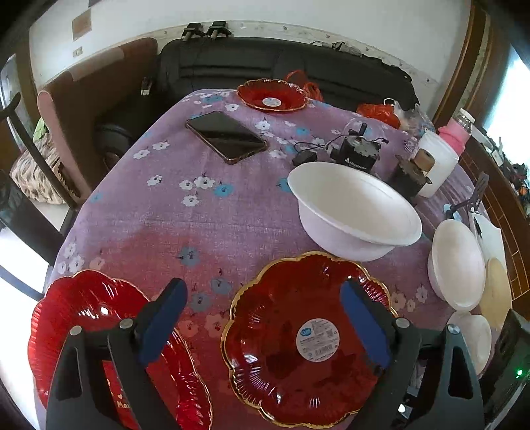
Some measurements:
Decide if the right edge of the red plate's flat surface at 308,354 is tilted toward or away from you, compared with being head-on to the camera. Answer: Away
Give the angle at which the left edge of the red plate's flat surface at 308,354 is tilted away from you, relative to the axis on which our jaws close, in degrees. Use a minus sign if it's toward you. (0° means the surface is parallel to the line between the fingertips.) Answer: -6
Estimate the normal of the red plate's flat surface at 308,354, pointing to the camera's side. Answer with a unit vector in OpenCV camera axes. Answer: x=0.12, y=-0.58, z=-0.81
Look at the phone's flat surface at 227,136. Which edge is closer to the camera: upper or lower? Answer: Lower
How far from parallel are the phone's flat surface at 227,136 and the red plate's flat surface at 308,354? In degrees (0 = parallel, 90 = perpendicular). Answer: 1 degree
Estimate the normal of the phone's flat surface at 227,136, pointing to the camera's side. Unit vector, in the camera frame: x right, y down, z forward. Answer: x=0.13, y=-0.57, z=-0.81
